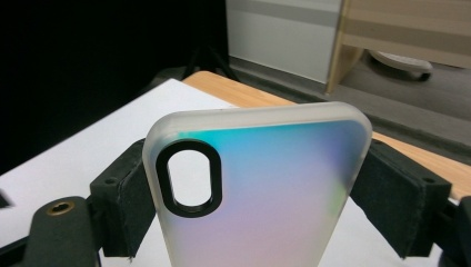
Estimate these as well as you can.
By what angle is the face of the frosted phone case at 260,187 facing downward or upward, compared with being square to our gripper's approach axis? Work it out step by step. Normal (right, down, forward): [0.12, 0.51, -0.85]
Fingers: [-0.01, -0.31, 0.95]
Result: 13 deg downward
